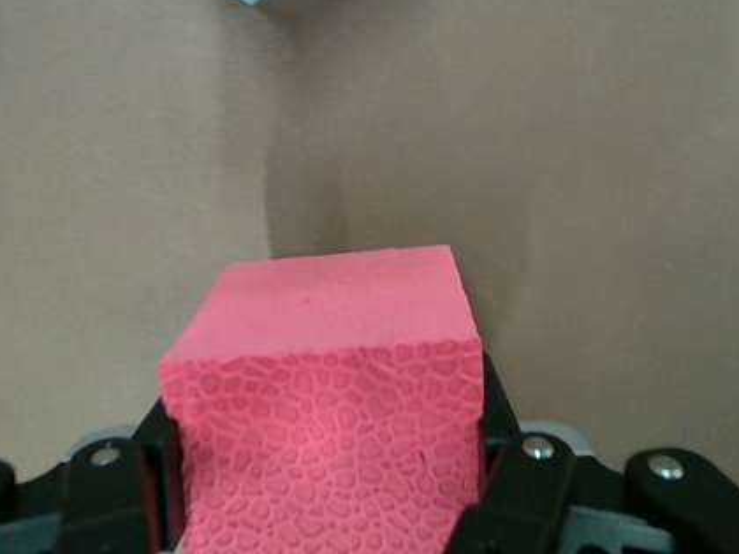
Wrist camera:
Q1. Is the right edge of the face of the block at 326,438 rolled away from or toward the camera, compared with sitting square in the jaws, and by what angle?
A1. toward the camera by 1 deg

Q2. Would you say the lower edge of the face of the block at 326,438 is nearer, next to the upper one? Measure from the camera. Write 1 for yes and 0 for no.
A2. 0

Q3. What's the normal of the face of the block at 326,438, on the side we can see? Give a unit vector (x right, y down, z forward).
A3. (-0.04, 0.27, -0.96)

